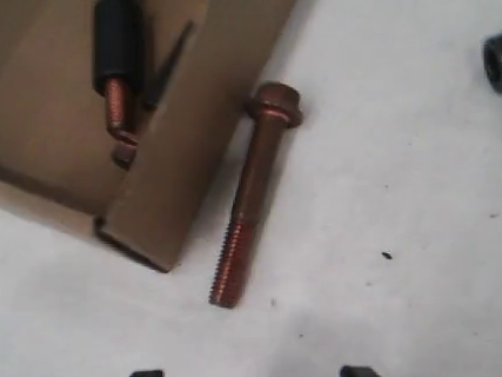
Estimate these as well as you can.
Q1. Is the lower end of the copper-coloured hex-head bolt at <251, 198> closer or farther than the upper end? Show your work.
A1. Ends: lower <222, 307>; upper <280, 83>
Axis, upper to lower (right, down, forward): (-0.24, 0.94, -0.26)
Result: closer

